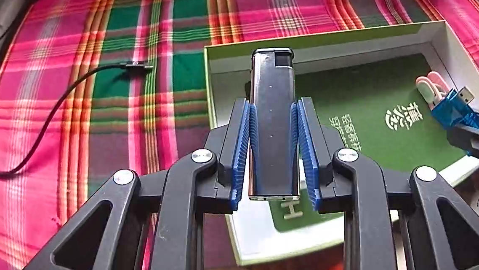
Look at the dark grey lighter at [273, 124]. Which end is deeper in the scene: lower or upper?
Upper

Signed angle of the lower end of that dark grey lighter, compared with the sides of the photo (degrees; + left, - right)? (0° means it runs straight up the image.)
-1

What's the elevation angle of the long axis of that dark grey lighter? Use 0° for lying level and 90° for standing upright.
7 deg

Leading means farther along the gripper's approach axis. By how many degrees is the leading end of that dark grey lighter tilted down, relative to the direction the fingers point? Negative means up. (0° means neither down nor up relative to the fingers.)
-40

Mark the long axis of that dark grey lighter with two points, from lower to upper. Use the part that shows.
[275, 199] and [272, 48]

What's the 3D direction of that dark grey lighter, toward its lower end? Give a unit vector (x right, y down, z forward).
[-0.03, 0.97, -0.23]

